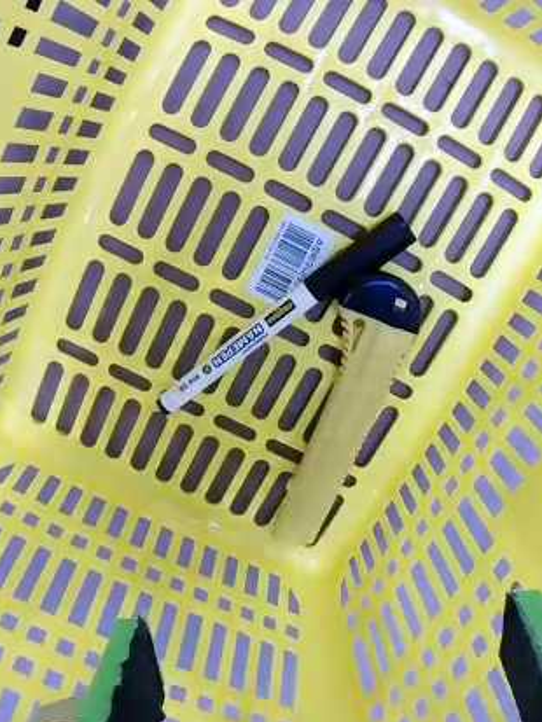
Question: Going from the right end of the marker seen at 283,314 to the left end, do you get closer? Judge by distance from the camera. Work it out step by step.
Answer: Ends: left 160,408; right 407,224
Axis, right to left (right, down, forward): x=-0.78, y=0.58, z=0.23
Result: Nope

